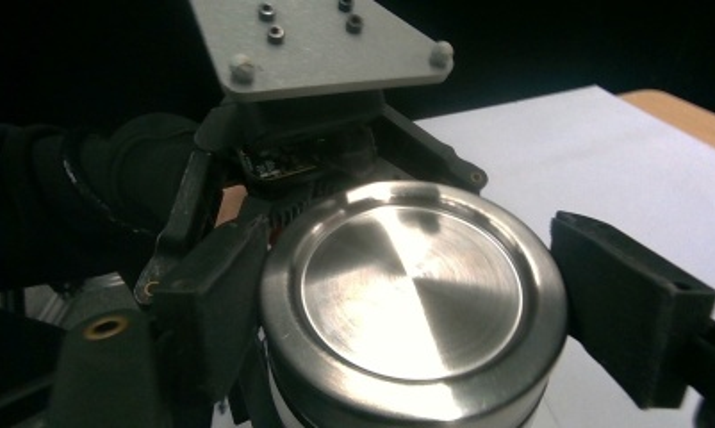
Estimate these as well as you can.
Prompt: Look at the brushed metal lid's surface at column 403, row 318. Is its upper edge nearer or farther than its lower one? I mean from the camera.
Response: farther

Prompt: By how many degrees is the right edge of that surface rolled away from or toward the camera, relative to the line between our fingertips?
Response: 1 degree away from the camera

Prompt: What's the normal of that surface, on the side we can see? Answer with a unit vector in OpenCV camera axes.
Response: x=-0.01, y=-0.70, z=-0.72

